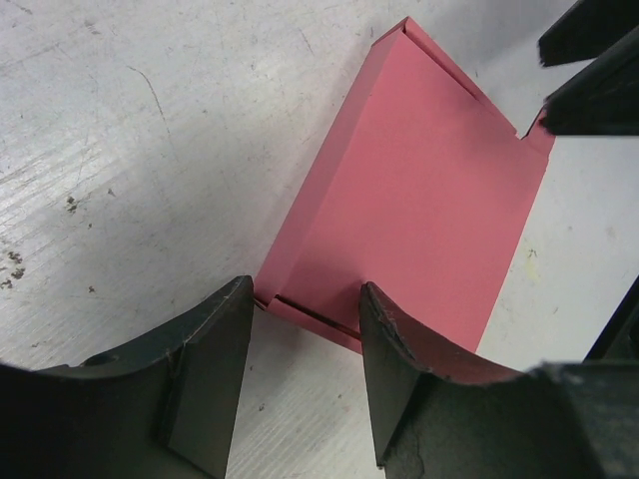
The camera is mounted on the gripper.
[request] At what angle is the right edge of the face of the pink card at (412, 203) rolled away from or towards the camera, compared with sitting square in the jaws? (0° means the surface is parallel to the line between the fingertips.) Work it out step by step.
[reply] Normal (right, down, forward): x=0.44, y=0.04, z=-0.90
Line between the fingertips: x=1.00, y=0.01, z=-0.01
Result: Away from the camera by 26 degrees
